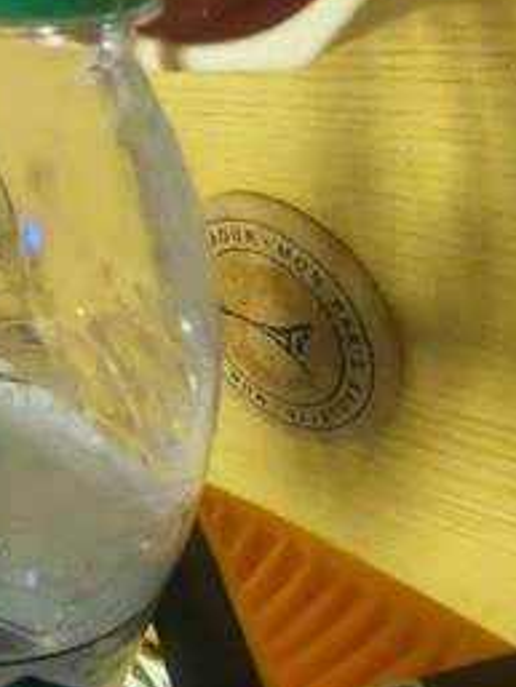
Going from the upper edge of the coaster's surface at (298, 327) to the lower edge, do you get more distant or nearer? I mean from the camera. more distant
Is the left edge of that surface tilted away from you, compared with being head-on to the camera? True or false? true
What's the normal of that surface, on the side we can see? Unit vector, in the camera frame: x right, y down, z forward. x=-0.70, y=0.43, z=-0.58
